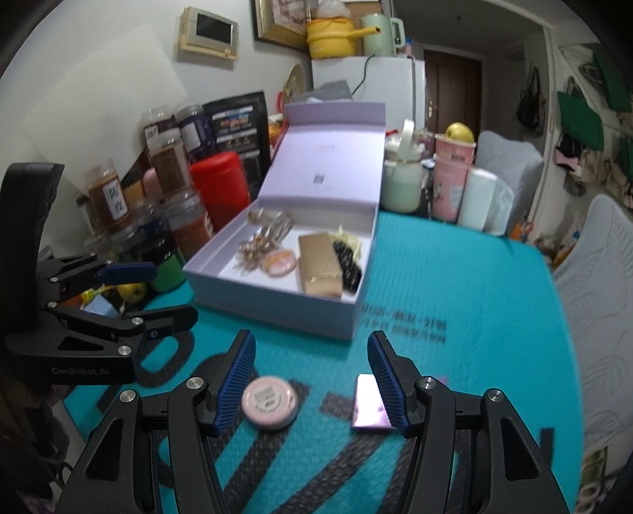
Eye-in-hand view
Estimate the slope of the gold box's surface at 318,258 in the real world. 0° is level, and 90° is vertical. 3°.
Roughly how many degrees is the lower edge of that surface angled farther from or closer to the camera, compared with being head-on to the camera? 53° closer.
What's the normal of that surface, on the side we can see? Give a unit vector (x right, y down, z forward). x=-0.10, y=-0.80, z=-0.59
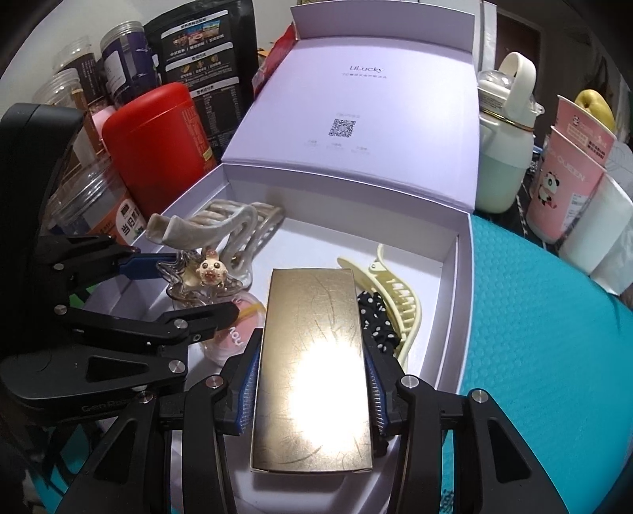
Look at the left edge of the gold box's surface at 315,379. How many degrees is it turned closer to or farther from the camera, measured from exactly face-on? 1° farther.
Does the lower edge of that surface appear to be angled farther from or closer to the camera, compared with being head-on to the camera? Closer.
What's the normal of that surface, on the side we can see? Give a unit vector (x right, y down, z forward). x=-0.02, y=-0.70, z=-0.71
